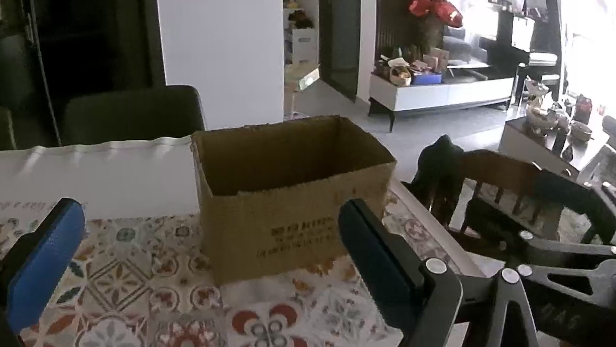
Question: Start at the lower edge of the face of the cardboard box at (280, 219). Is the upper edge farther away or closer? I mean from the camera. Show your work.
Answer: Normal (right, down, forward): [0.40, 0.56, -0.72]
Result: Closer

